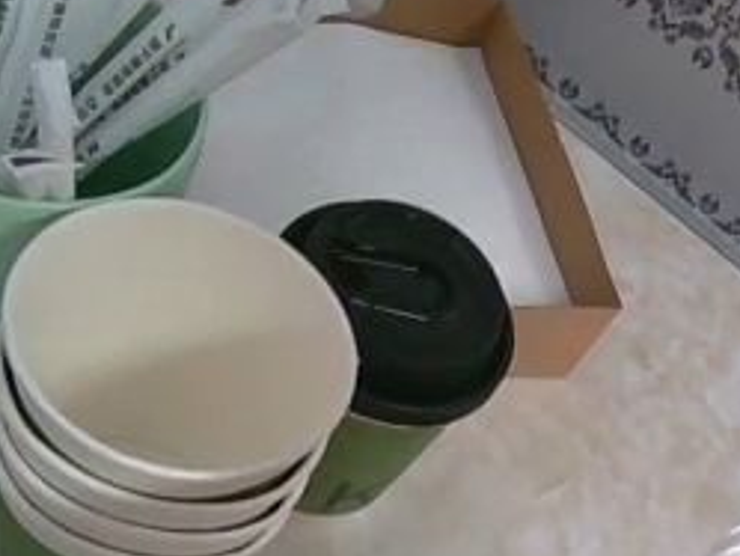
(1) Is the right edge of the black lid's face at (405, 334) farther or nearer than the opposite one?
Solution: farther
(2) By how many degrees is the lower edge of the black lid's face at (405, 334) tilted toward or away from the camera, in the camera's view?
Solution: toward by 38°
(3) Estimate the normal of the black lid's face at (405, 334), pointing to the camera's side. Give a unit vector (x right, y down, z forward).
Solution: (0.31, -0.61, -0.73)
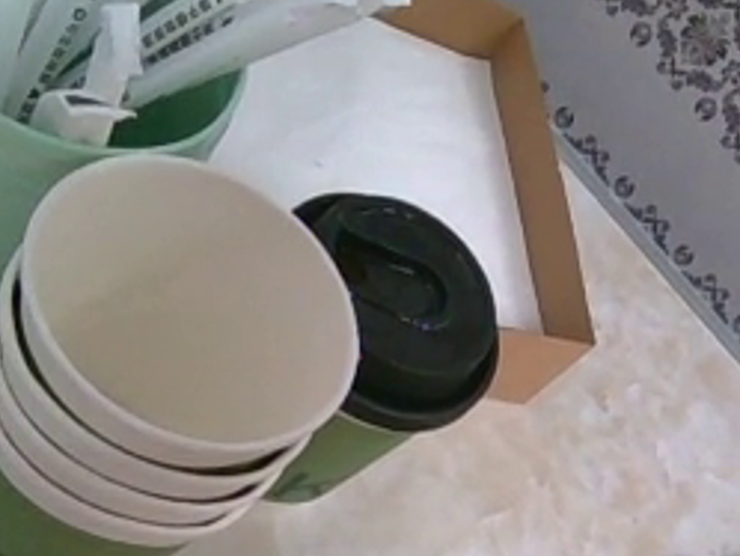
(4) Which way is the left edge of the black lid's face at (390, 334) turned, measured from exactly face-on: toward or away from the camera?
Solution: toward
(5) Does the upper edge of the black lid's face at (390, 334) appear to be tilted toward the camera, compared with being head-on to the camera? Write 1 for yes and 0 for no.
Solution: 0
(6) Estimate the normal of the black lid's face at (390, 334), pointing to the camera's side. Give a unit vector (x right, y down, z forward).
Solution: (0.46, -0.54, -0.70)
